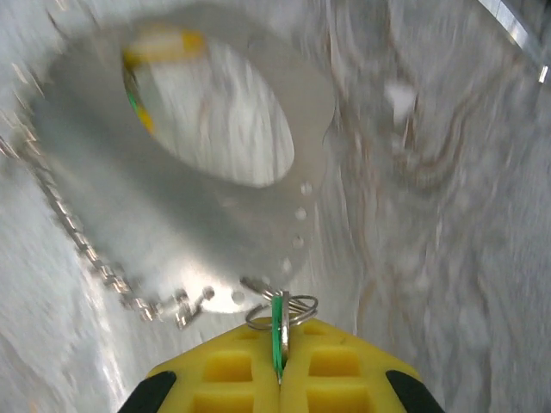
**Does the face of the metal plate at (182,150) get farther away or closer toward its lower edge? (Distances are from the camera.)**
Closer

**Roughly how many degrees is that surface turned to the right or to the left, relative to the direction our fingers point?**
8 deg to the right

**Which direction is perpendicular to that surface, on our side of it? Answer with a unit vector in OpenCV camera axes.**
(0.10, -0.13, -0.99)

